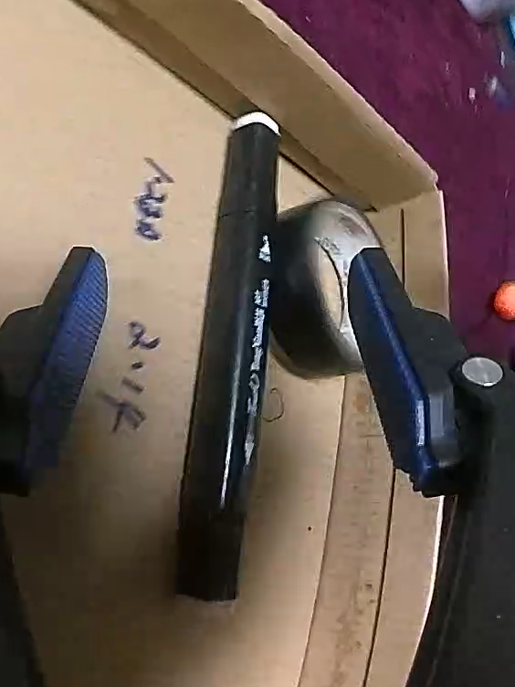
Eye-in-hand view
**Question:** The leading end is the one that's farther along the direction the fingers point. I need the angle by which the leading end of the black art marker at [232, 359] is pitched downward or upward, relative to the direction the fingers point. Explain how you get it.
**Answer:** Ends: upper [255, 112]; lower [204, 600]
Axis, lower to upper (right, down, forward): [0.08, -0.98, 0.21]
Fingers: [-0.07, -0.62, 0.78]
Result: Up by 40°.

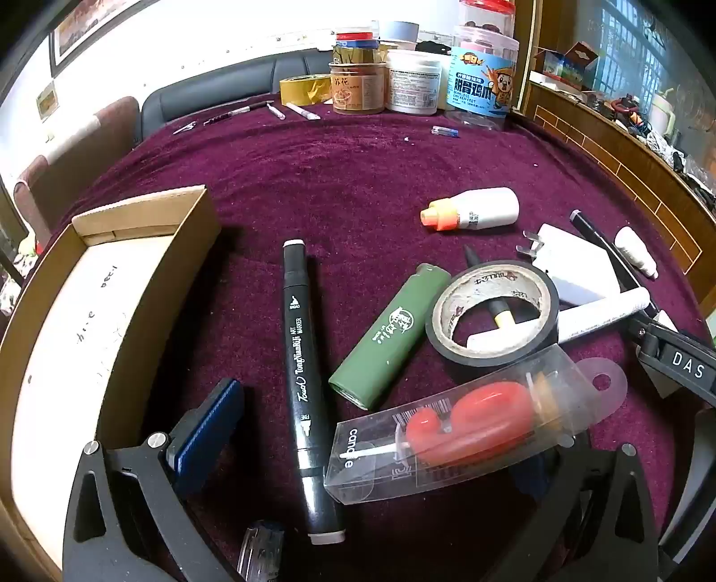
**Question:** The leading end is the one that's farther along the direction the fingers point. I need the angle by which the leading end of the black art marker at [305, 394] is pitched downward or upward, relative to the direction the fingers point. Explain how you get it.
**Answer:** Ends: upper [295, 239]; lower [329, 544]
Axis, lower to upper (right, down, forward): [-0.17, -0.80, 0.57]
Fingers: [-0.01, -0.23, 0.97]
Result: Up by 42°.

